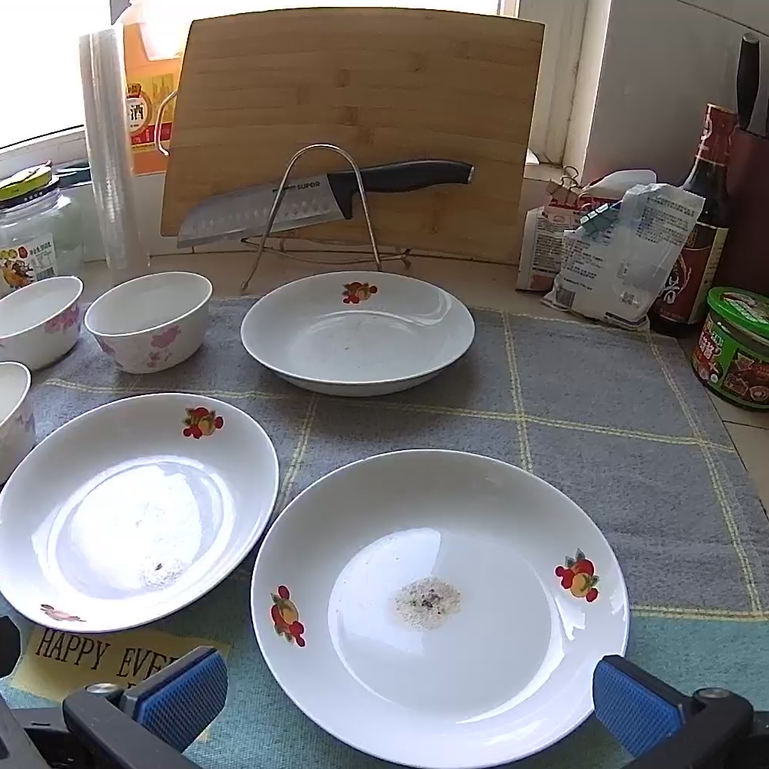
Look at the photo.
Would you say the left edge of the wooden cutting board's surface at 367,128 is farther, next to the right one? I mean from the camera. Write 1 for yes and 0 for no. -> 1
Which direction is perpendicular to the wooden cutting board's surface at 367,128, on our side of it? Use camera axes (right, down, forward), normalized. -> x=-0.17, y=0.22, z=-0.96
